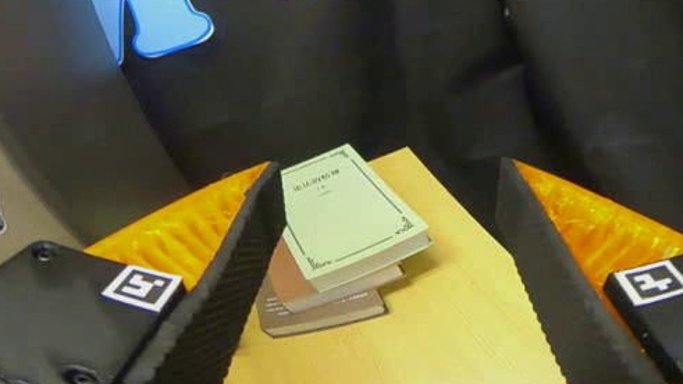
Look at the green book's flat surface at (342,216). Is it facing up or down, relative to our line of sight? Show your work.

Normal (right, down, forward): x=-0.33, y=-0.61, z=-0.72
Result: Up.

